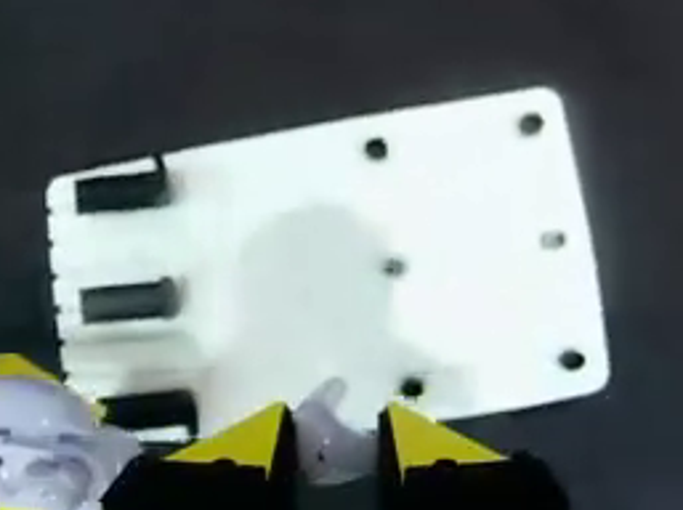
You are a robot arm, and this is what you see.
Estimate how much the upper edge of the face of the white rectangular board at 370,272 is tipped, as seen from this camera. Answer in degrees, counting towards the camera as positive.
-1

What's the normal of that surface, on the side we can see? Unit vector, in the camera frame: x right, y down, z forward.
x=-0.15, y=-0.04, z=-0.99

